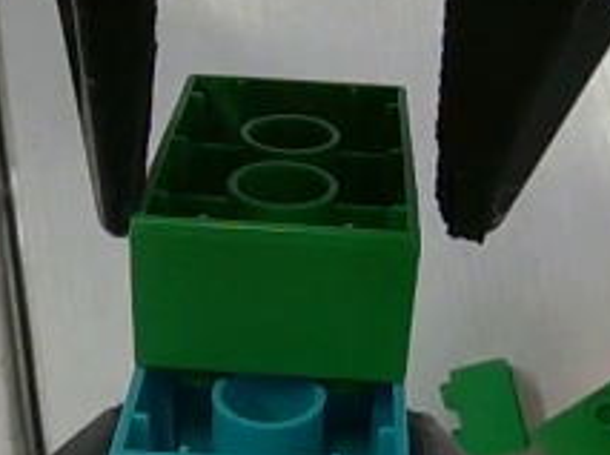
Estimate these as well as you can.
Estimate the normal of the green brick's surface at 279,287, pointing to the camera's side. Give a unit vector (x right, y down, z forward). (-0.04, 0.42, -0.91)
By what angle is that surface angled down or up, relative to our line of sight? 28° down
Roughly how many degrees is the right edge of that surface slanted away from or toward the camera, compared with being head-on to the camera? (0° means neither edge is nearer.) 4° toward
